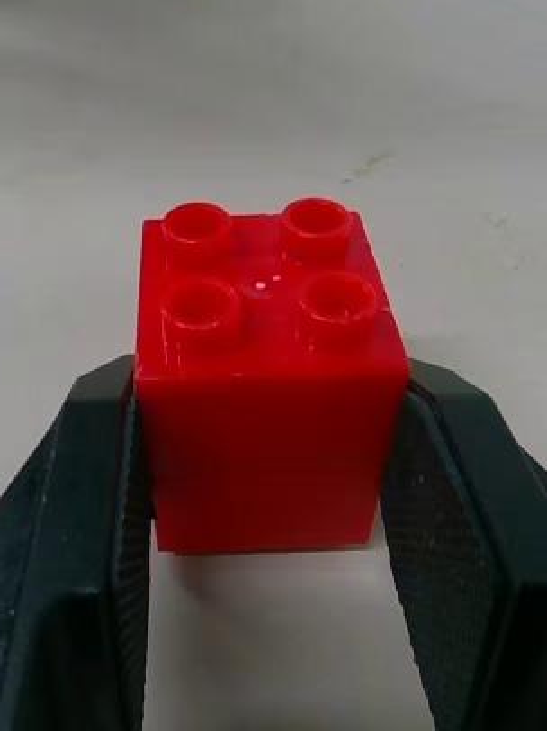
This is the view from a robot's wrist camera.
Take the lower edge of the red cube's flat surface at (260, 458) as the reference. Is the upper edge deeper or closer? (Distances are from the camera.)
Closer

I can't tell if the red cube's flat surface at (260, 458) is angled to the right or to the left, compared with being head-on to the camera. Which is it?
Right

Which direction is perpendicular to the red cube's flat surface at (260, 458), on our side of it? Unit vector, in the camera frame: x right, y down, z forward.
x=0.13, y=0.71, z=-0.69

